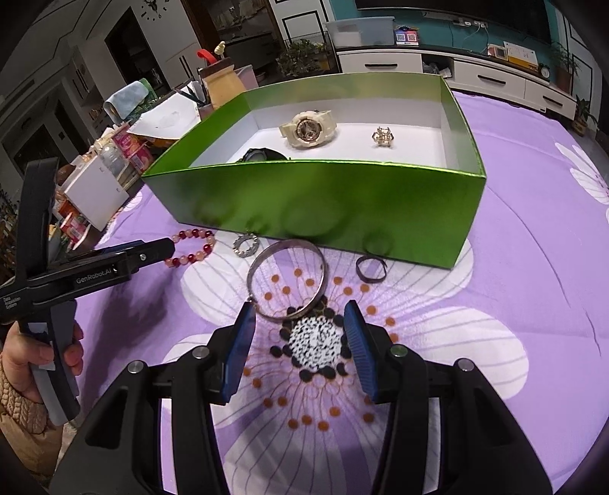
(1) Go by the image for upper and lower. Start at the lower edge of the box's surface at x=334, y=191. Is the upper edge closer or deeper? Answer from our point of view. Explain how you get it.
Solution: Normal (right, down, forward): [-0.37, 0.80, -0.48]
Result: closer
